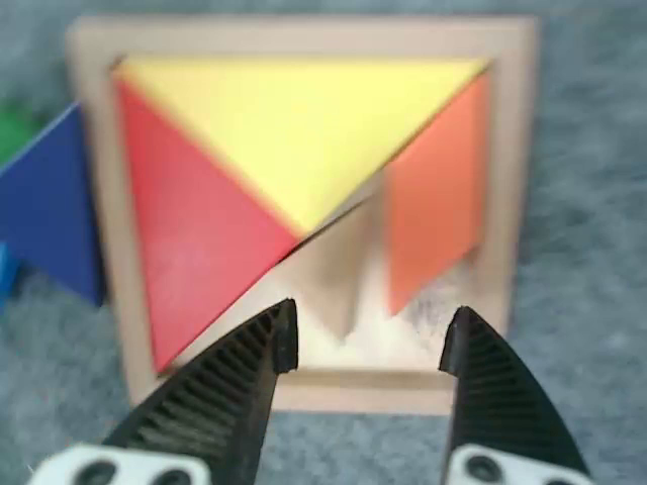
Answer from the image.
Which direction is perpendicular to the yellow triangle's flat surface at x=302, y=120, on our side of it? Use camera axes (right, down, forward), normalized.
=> [-0.09, 0.33, -0.94]
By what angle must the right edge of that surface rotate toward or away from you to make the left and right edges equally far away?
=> turn it away from me by 8°
